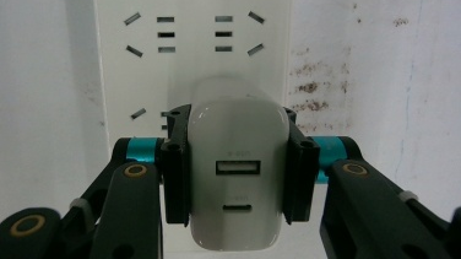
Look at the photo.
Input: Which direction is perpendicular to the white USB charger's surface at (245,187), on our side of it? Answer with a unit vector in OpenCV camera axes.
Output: x=0.12, y=0.30, z=-0.95
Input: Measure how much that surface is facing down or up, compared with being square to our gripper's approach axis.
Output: 4 deg up
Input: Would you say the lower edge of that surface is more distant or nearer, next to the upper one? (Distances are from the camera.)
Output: more distant
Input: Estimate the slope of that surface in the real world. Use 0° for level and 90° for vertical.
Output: 1 deg
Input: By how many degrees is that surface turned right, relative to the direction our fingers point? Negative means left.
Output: 1
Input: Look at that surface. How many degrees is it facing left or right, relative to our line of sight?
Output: 11 deg right
